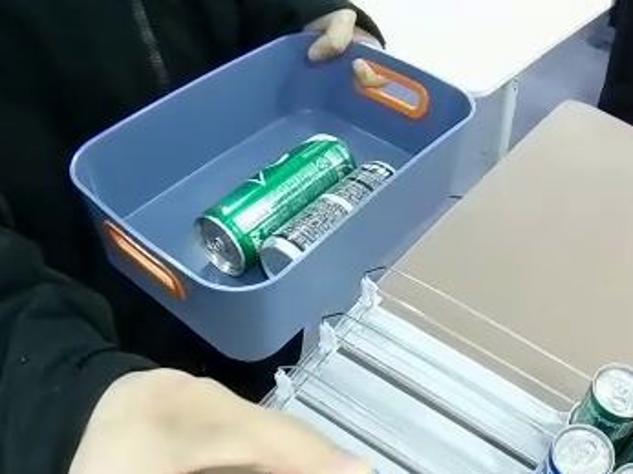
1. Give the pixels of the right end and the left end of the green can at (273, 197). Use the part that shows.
(340, 140) and (207, 256)
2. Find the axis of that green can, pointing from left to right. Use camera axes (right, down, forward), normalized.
(0.62, -0.60, 0.52)
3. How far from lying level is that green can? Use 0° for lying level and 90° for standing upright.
0°.
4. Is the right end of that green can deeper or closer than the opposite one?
Deeper.
